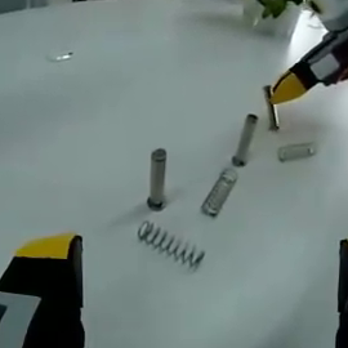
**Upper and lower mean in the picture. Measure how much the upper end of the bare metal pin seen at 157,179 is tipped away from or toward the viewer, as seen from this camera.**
Toward by 48°

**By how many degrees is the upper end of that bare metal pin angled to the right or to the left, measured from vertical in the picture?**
Right by 3°

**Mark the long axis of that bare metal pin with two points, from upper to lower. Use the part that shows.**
159,148 and 156,210

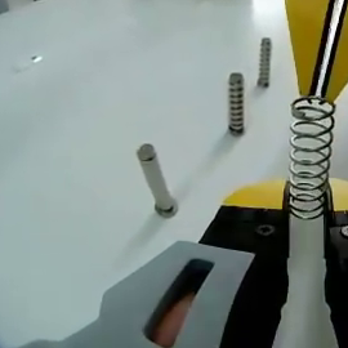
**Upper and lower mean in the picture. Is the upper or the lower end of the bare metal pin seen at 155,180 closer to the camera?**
Upper

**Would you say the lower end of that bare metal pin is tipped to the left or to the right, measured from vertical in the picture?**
Right

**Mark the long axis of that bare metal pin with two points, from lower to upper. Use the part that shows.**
170,216 and 143,144

